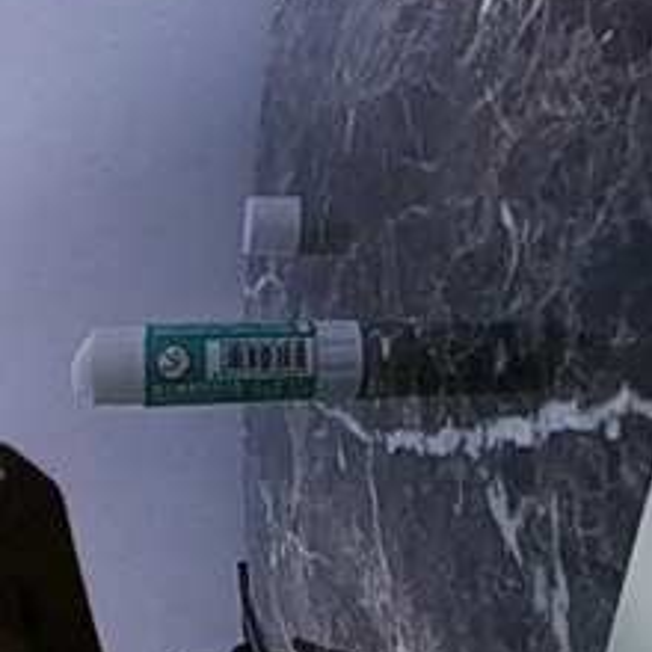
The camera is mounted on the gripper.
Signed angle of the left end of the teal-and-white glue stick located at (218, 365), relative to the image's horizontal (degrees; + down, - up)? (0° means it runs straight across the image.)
0
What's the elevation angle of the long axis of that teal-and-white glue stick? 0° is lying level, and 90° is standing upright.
89°
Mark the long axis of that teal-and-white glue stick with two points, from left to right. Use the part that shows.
(72, 366) and (363, 365)
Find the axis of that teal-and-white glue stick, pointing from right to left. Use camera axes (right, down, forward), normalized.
[-0.98, -0.03, -0.18]
